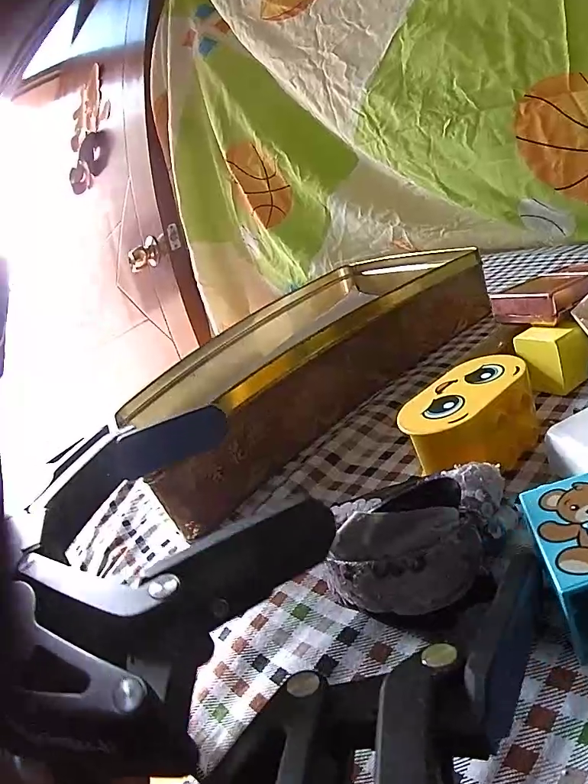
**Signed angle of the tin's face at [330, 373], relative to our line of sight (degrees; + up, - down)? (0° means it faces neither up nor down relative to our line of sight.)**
-4

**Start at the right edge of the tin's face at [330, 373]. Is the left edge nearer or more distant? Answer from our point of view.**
Nearer.

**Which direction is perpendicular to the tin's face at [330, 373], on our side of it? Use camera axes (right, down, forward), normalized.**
x=0.45, y=0.09, z=-0.89

